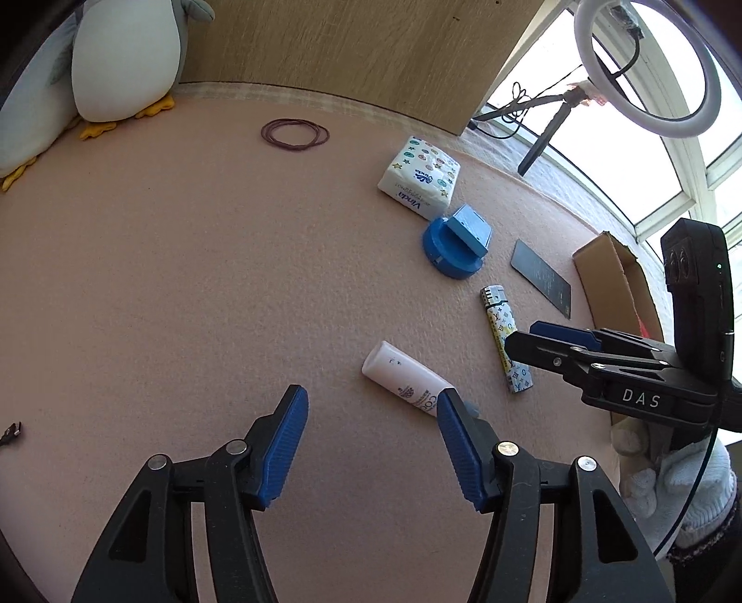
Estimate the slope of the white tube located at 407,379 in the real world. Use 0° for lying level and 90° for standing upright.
4°

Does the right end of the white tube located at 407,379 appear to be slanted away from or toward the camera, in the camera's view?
away

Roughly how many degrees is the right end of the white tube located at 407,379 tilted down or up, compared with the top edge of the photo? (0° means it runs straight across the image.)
35° down

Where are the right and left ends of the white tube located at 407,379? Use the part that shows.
444,405 and 370,352

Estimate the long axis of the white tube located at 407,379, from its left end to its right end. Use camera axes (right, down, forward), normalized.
(0.79, 0.60, 0.12)

